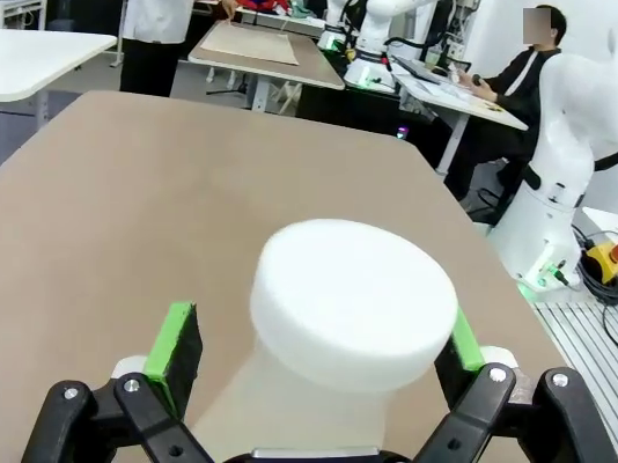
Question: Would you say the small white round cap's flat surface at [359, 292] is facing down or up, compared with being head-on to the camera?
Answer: up

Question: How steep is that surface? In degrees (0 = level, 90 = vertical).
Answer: 2°

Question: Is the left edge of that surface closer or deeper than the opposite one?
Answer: closer

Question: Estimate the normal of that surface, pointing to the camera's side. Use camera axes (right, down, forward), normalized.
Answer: (0.23, -0.80, -0.56)

